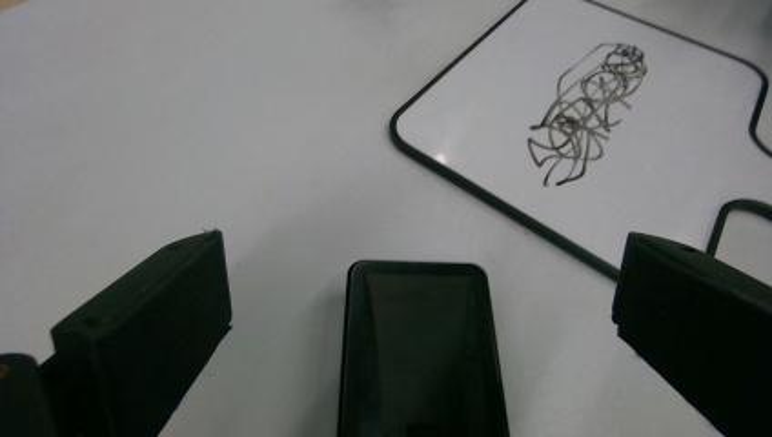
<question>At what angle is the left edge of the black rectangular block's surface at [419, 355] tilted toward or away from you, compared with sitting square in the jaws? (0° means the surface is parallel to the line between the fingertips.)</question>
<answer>Toward me by 3°</answer>
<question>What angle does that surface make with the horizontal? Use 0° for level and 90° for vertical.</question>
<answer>1°</answer>
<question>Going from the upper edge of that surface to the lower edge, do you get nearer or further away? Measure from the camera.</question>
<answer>Nearer</answer>
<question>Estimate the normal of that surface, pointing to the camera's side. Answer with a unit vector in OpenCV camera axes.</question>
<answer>(0.05, -0.53, -0.85)</answer>
